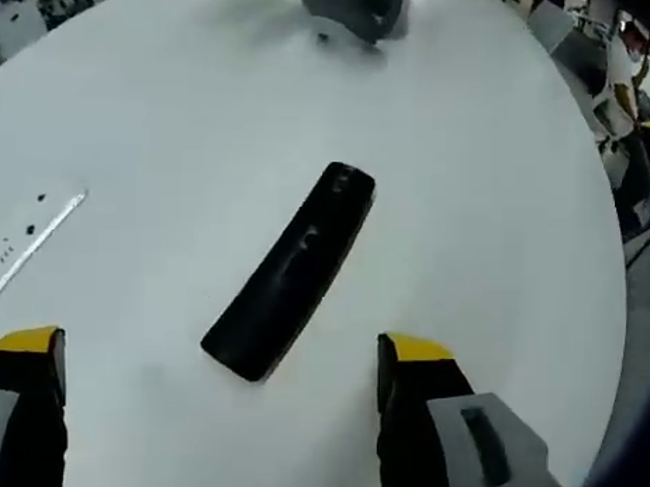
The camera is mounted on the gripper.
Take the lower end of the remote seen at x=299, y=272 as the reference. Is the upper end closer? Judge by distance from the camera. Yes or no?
No.
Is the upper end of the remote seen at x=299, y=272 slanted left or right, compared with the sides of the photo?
Right.
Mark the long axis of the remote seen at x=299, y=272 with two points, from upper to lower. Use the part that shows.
x=357, y=168 and x=230, y=369
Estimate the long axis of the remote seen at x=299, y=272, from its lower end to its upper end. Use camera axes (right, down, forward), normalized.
(0.45, -0.77, 0.45)
